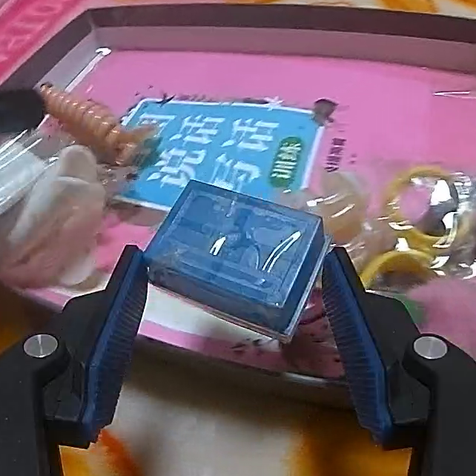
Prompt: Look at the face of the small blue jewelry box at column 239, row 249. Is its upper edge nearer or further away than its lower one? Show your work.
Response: Normal (right, down, forward): x=-0.18, y=-0.45, z=-0.87
Result: further away

